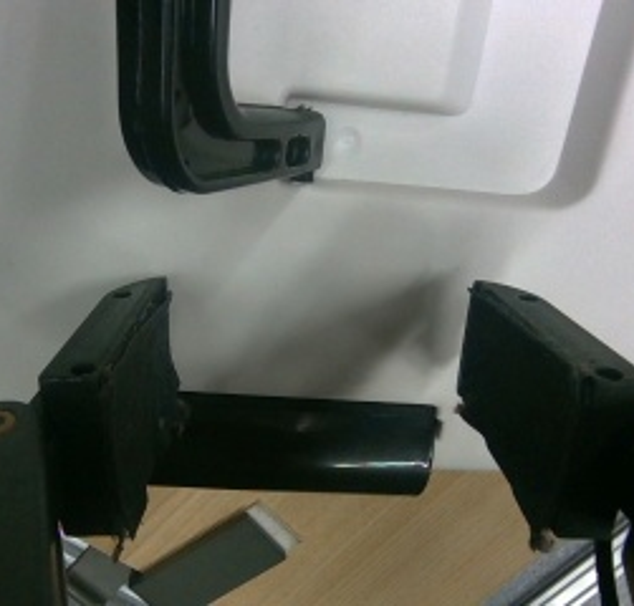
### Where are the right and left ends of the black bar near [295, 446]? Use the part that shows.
[439, 452] and [155, 440]

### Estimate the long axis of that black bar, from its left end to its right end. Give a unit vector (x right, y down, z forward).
[0.99, 0.05, 0.12]

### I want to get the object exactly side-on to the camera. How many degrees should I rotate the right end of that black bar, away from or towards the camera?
Turn it 6 degrees towards the camera

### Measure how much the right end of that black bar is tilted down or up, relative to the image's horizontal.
2 degrees down

